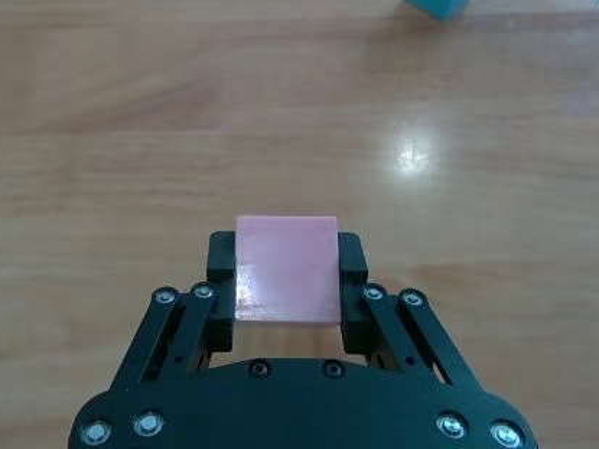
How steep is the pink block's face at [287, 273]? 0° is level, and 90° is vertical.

3 degrees

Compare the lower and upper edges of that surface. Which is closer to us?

Lower

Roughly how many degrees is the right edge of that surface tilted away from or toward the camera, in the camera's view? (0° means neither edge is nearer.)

0 degrees

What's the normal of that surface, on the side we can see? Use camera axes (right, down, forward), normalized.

(0.02, -0.43, -0.90)

